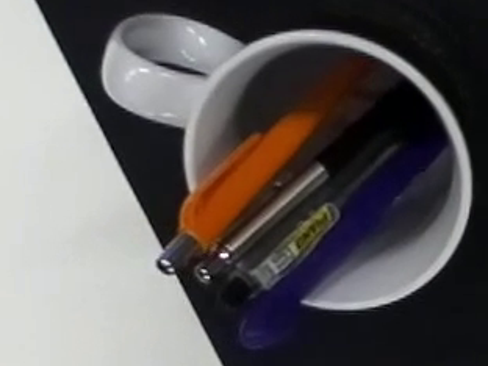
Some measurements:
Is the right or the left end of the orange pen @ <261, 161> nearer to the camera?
Left
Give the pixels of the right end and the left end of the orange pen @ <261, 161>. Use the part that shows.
<365, 57> and <156, 266>
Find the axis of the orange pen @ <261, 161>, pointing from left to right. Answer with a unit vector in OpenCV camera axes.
x=0.58, y=-0.60, z=0.55
